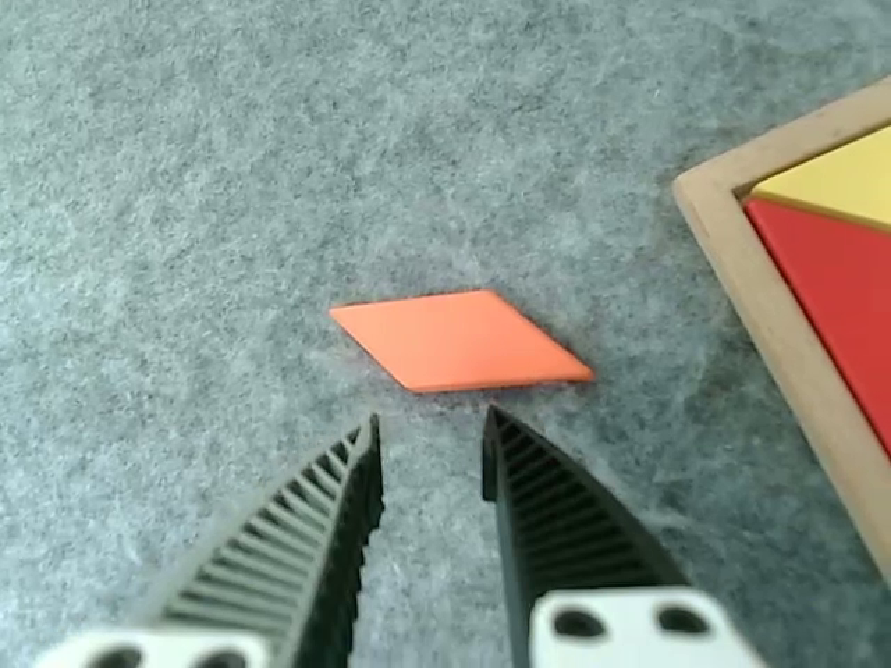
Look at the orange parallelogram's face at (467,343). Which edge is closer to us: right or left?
The right edge
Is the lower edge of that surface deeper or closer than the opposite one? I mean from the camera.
Closer
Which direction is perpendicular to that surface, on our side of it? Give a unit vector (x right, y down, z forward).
[-0.29, -0.20, -0.93]
